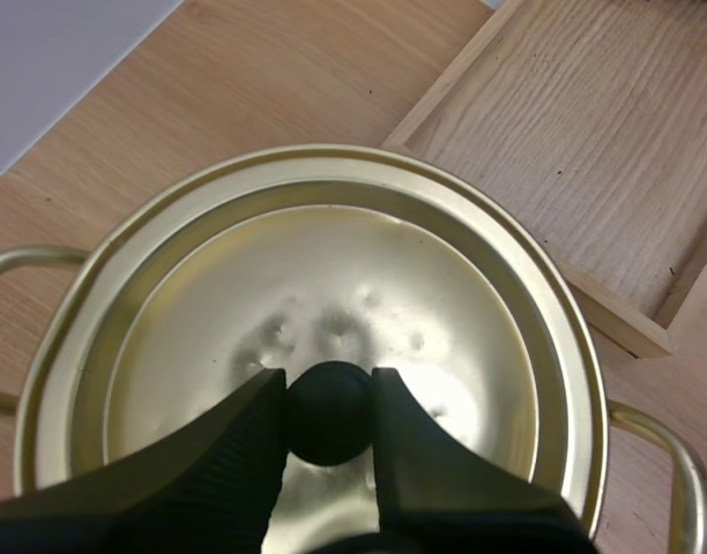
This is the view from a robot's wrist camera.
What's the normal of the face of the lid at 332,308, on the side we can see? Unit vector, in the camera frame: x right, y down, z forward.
(0.00, -0.15, -0.99)
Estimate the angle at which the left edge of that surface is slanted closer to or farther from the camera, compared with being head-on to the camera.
Farther by 3°.
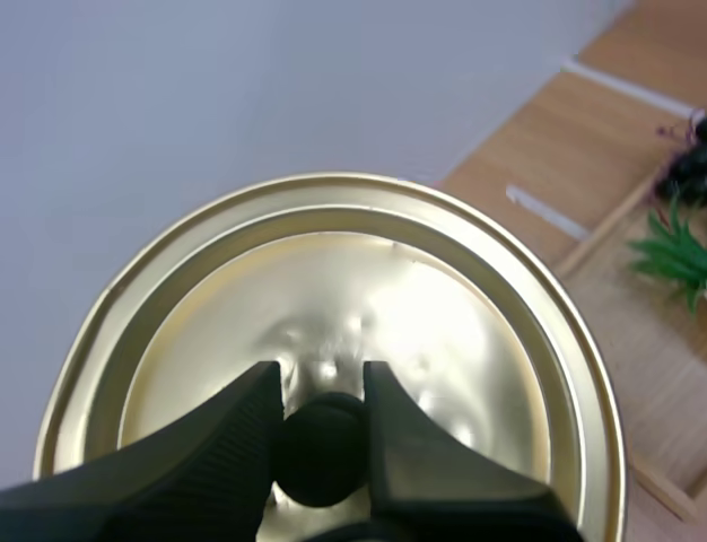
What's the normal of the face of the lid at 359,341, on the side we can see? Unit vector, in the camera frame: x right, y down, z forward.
(-0.09, -0.25, -0.96)
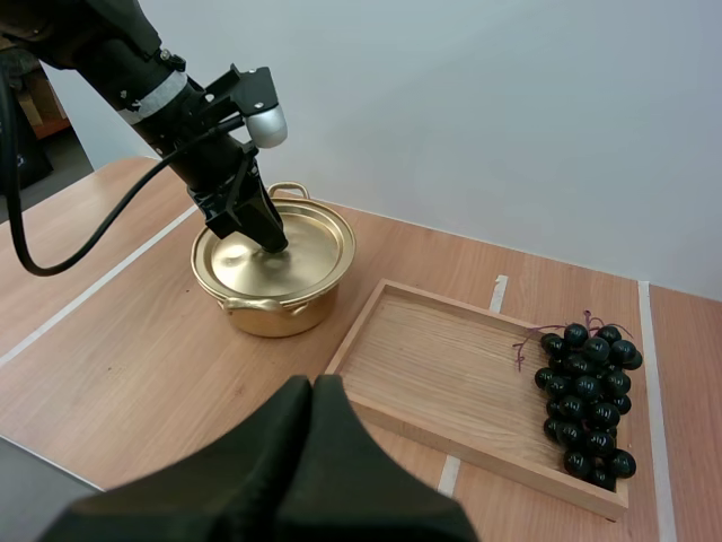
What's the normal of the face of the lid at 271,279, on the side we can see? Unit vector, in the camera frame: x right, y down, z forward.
(0.01, -0.74, -0.67)
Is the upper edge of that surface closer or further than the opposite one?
Further.
